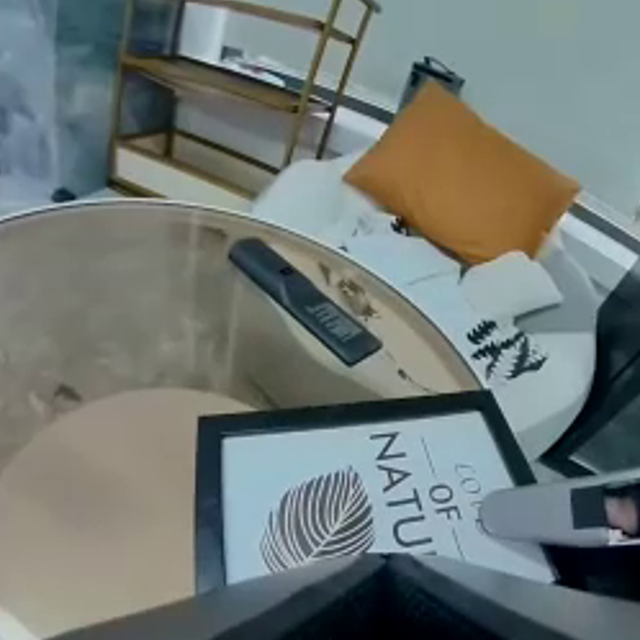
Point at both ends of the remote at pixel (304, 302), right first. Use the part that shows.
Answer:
(371, 360) and (235, 241)
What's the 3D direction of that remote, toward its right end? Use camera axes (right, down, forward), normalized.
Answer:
(0.69, 0.61, -0.38)
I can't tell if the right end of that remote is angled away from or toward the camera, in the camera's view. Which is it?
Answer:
toward
